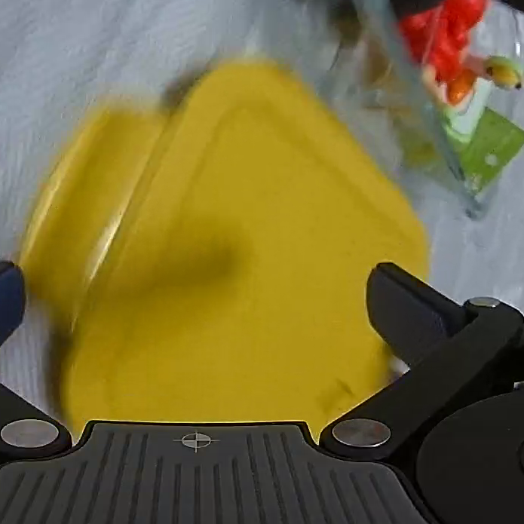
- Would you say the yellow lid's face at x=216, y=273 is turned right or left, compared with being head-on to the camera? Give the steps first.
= Normal (right, down, forward): x=0.74, y=0.23, z=-0.63
Result: Right.
